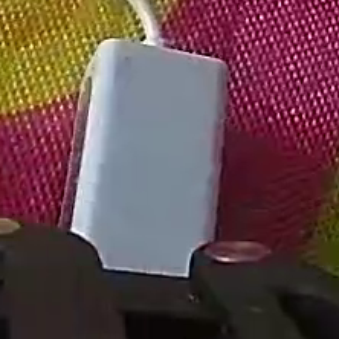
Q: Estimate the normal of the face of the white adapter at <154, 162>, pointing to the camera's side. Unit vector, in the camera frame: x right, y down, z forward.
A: (0.29, -0.36, -0.89)
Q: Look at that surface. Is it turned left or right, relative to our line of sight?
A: Right.
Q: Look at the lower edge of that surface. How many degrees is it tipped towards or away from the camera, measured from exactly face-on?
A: Towards by 23°.
